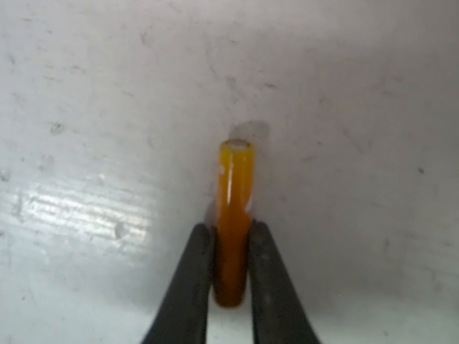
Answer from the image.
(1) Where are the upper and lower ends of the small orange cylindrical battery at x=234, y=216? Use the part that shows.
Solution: x=238, y=139 and x=228, y=308
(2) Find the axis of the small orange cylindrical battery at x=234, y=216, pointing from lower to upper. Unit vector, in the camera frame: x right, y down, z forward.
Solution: x=0.06, y=-0.92, z=-0.40
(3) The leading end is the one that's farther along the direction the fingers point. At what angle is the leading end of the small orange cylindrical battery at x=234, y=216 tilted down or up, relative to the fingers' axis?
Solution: 68 degrees up
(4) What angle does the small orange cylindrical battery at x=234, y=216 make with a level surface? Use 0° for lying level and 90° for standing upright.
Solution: 1 degree
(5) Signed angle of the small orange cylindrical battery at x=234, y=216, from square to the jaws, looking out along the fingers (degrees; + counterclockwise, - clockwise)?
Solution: -4
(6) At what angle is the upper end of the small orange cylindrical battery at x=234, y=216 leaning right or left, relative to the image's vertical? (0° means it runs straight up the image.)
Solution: 3 degrees right
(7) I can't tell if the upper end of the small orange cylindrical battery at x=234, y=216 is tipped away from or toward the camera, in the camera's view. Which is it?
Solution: Toward the camera
